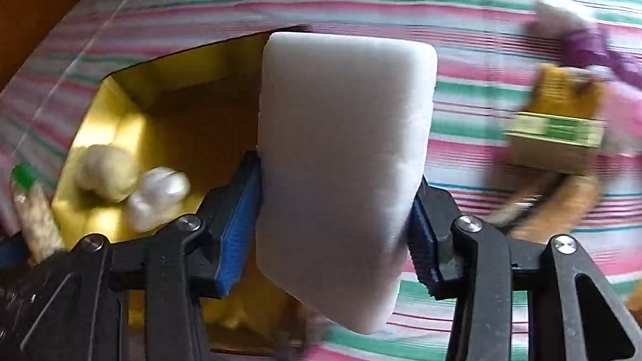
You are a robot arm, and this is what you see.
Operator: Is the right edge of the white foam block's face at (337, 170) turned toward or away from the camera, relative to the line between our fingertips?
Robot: Toward
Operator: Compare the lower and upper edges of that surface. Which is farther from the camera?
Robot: Lower
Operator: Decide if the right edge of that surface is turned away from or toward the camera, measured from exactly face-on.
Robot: Toward
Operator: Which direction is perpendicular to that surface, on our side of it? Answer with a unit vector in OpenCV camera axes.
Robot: x=-0.52, y=0.25, z=-0.82
